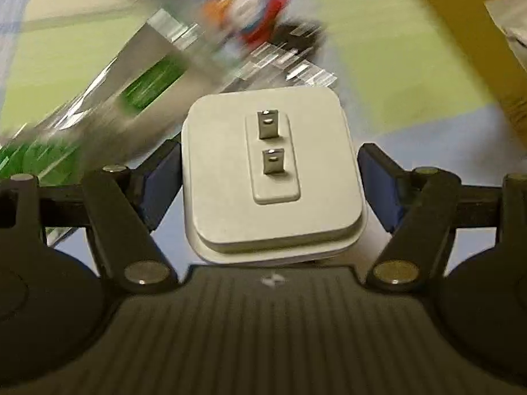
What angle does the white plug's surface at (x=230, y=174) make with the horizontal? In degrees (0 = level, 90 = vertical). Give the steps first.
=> Normal (right, down, forward): (-0.01, -0.34, -0.94)
Up: (0.03, -0.38, -0.93)
Result: 3 deg
